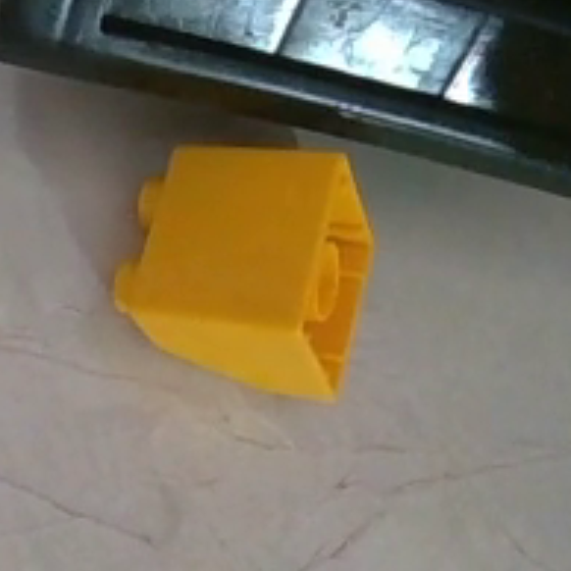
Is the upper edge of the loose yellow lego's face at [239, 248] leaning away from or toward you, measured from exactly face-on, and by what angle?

away by 26 degrees

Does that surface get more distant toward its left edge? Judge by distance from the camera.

yep

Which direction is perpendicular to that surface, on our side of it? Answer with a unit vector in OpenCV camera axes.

x=-0.23, y=-0.40, z=-0.89

